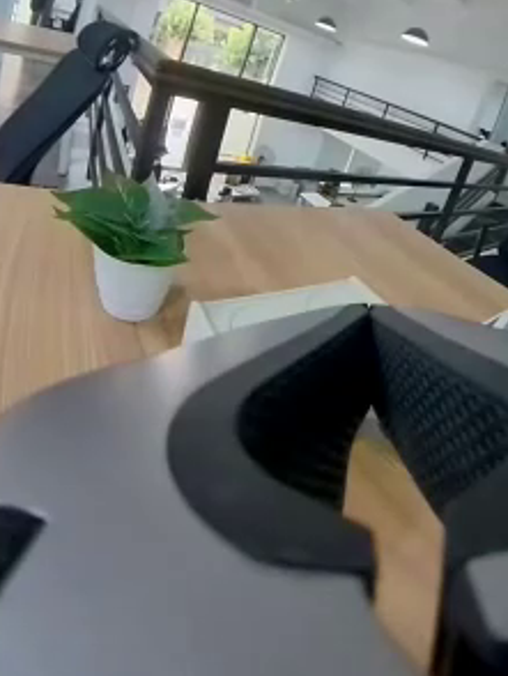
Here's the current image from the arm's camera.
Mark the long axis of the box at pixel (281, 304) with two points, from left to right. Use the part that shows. (179, 320) and (376, 284)
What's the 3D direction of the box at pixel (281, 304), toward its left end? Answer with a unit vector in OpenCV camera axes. [-0.87, 0.19, -0.45]
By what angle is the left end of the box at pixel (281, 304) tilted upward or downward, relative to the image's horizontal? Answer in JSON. {"direction": "down", "degrees": 11}
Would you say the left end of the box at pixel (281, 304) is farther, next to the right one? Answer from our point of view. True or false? false
